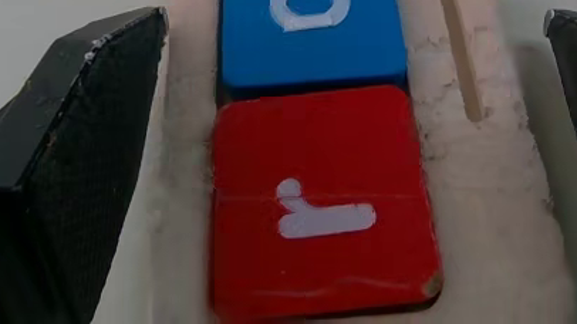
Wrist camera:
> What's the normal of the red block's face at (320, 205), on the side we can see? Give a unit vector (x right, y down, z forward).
[-0.05, -0.29, -0.96]
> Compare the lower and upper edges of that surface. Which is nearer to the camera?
the lower edge
